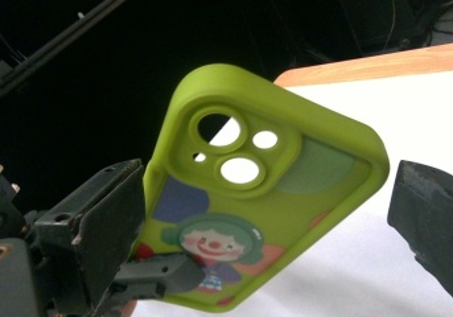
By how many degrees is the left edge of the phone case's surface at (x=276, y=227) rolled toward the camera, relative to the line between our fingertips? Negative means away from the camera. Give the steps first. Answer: Normal (right, down, forward): (-0.12, 0.61, -0.79)
Line between the fingertips: (1.00, 0.01, -0.03)
Result: -6
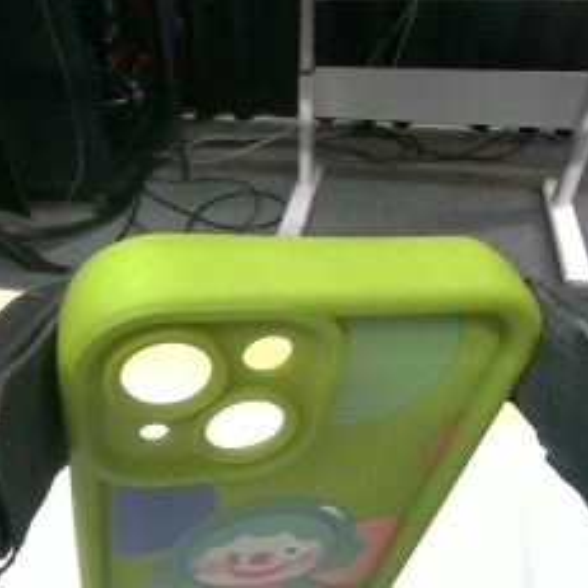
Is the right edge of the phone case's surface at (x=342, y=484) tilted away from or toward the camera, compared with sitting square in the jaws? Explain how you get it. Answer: Normal (right, down, forward): (0.23, 0.59, -0.77)
Line between the fingertips: (1.00, 0.00, 0.10)
Result: Away from the camera.
